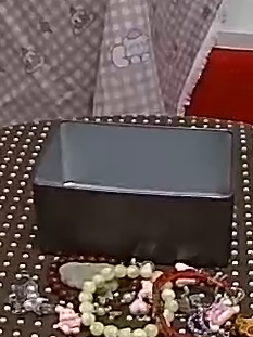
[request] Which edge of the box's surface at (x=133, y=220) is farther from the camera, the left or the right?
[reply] Left.
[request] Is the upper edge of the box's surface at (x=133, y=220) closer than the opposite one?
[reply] Yes.
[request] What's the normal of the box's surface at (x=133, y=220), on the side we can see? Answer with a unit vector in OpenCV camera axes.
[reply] x=-0.14, y=0.54, z=-0.83
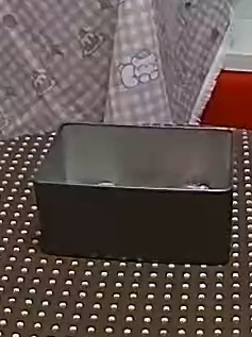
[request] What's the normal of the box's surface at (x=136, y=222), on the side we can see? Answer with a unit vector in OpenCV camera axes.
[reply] x=-0.15, y=0.54, z=-0.83
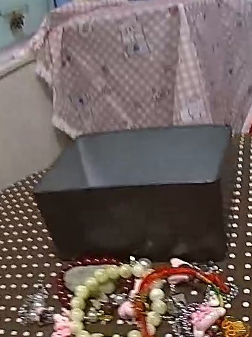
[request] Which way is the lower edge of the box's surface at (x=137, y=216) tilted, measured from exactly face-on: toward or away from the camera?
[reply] Away.
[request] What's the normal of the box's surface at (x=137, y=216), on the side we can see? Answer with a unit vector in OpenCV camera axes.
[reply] x=-0.30, y=0.49, z=-0.82
